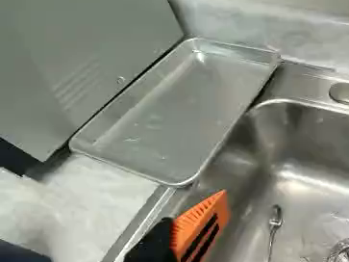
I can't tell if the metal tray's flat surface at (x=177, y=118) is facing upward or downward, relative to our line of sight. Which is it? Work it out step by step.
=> Normal (right, down, forward): [-0.41, -0.64, -0.65]
Result: Up.
